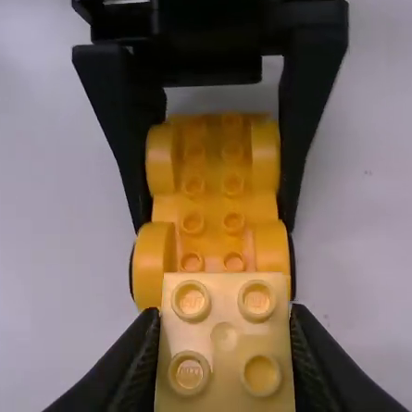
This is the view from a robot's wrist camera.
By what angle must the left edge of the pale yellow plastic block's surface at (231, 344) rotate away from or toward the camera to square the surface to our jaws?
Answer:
Turn it toward the camera by 2 degrees
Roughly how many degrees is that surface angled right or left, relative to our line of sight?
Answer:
Left by 2 degrees
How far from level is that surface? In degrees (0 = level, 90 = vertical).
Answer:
6 degrees
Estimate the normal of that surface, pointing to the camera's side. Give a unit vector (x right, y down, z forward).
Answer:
(-0.10, -0.39, -0.92)
